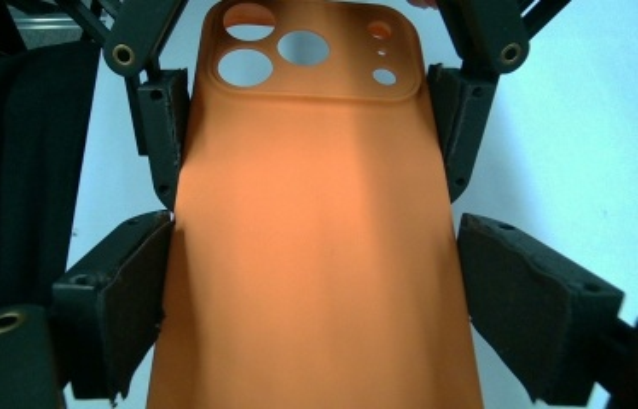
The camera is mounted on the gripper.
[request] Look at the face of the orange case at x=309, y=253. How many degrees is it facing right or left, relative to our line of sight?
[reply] 7° right.
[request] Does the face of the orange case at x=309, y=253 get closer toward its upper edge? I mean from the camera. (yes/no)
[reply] No.
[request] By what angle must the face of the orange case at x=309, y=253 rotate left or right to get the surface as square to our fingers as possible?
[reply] Turn it 2° left.
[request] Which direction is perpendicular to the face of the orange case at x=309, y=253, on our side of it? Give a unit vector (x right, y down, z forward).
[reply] [0.14, -0.32, -0.94]
